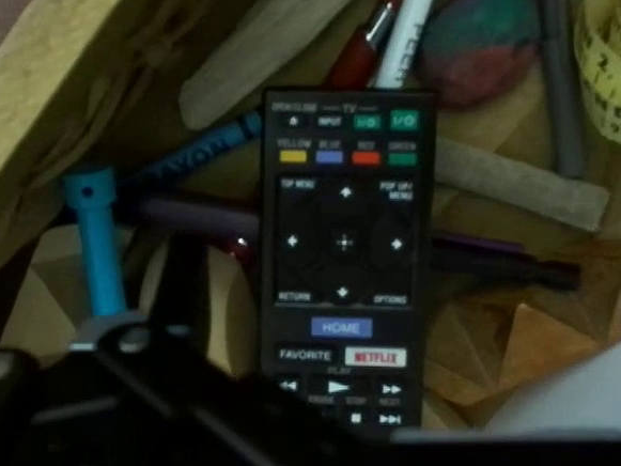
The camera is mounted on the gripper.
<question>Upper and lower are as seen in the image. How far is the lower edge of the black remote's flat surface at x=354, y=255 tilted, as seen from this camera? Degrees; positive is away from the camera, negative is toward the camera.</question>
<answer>18</answer>
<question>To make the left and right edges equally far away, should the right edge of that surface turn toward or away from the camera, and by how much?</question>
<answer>turn it toward the camera by 3°</answer>
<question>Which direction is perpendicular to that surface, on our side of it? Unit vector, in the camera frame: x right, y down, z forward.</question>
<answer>(0.00, 0.29, -0.96)</answer>
